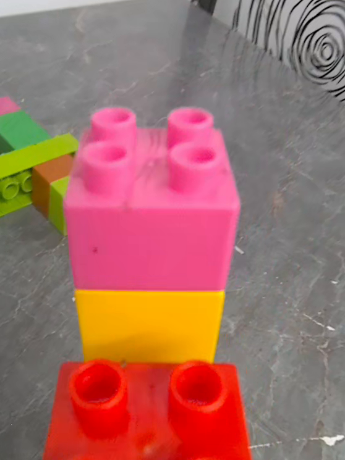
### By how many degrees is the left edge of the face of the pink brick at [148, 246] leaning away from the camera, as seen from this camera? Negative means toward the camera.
-1

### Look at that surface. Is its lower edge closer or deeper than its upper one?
deeper

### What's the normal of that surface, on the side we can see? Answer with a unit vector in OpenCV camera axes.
x=0.06, y=0.40, z=-0.92

